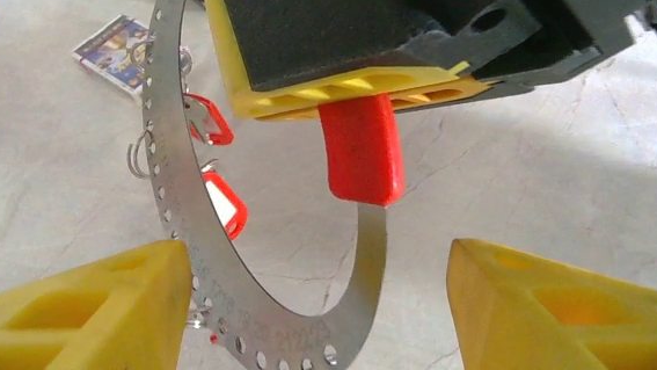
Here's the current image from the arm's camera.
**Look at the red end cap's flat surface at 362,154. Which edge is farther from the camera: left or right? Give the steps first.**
Normal (right, down, forward): [-0.60, 0.14, -0.79]
Result: The left edge.

